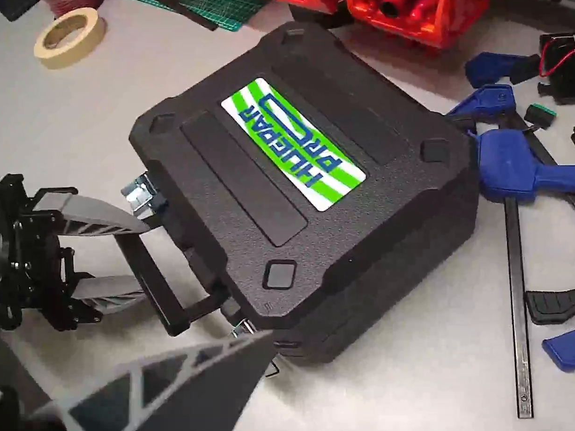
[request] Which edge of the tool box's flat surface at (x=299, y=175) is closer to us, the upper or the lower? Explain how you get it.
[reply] Normal (right, down, forward): [-0.31, -0.49, -0.82]
Result: the lower edge
